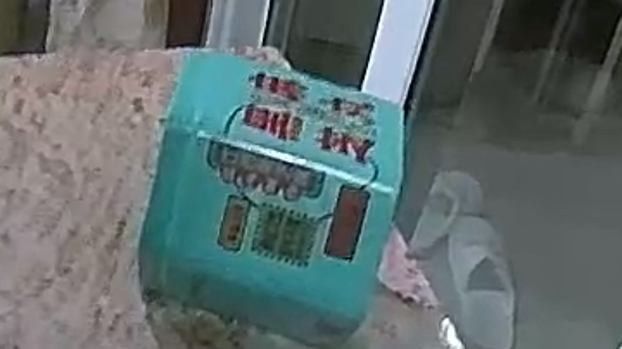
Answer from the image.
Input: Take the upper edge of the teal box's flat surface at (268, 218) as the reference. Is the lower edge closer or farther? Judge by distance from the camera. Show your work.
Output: Normal (right, down, forward): x=0.02, y=0.14, z=-0.99
Result: Farther
